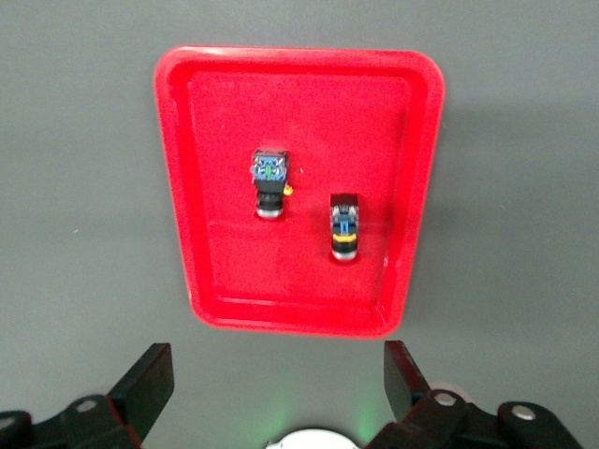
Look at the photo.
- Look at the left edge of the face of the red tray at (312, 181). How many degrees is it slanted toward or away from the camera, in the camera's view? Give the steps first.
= Normal (right, down, forward): [-0.09, 0.46, -0.89]
Result: 4 degrees away from the camera
